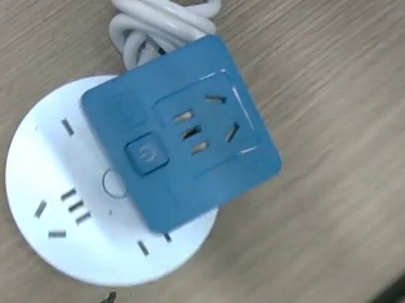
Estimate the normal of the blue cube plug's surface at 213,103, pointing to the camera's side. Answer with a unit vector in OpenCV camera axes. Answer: x=0.14, y=-0.10, z=-0.99
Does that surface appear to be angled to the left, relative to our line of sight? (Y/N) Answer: N
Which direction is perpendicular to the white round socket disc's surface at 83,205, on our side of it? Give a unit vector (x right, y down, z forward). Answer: x=0.12, y=-0.10, z=-0.99
